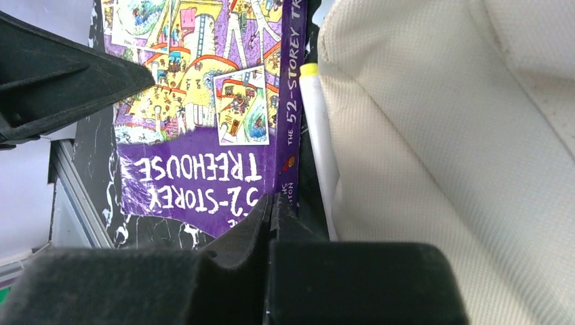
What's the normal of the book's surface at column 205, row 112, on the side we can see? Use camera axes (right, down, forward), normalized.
[-0.51, 0.13, -0.85]
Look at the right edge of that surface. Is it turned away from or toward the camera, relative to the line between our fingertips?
toward
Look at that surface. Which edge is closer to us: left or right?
right
